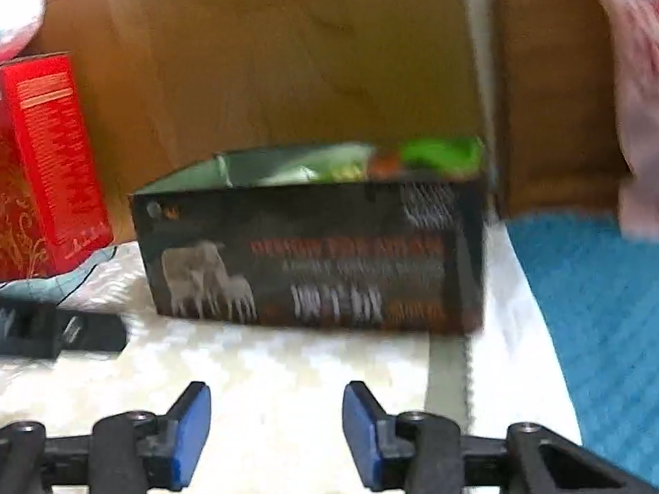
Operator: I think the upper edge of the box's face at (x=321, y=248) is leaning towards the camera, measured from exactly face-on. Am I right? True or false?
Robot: true
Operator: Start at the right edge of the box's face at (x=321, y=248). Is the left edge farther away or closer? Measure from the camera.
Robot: farther away
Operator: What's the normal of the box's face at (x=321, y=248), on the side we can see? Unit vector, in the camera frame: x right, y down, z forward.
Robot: x=-0.31, y=0.32, z=-0.90
